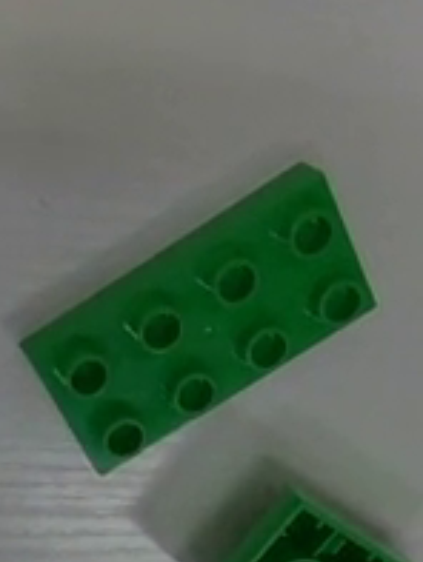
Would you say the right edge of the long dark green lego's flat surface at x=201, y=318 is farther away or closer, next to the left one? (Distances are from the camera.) farther away
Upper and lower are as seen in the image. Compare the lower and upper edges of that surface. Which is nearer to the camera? the upper edge
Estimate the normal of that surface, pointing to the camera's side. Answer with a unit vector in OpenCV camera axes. [0.39, 0.27, -0.88]
